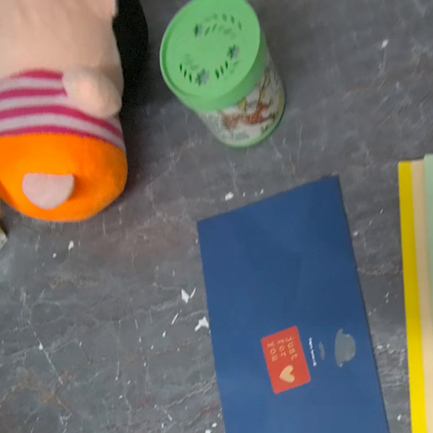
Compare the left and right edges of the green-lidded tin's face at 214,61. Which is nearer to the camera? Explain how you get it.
Normal (right, down, forward): x=-0.48, y=-0.33, z=-0.81
Result: right

